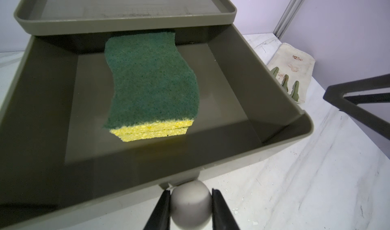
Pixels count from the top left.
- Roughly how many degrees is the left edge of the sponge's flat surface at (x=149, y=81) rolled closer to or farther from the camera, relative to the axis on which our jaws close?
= 5 degrees closer.
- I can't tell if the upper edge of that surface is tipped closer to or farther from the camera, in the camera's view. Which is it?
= Farther.
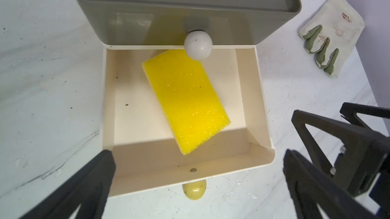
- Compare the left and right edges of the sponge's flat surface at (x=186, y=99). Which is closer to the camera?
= Left.
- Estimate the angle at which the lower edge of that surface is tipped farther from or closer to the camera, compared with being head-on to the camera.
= 4 degrees closer.
